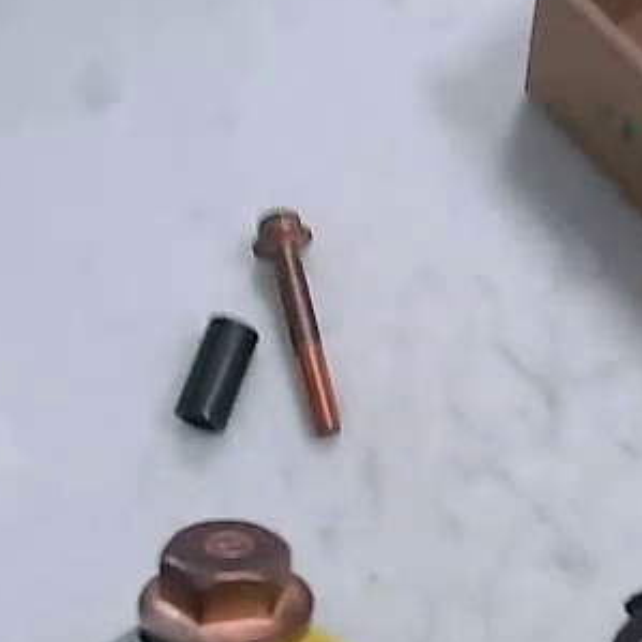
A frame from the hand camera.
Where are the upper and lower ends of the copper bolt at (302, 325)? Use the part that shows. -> (273, 211) and (330, 434)
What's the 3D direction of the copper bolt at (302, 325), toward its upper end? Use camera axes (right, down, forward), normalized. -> (-0.23, -0.87, 0.44)
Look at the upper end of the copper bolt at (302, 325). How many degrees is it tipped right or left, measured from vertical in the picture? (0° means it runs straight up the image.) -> 14° left
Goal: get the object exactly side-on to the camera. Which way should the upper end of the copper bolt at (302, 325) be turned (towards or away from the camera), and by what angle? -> Turn it 26° towards the camera
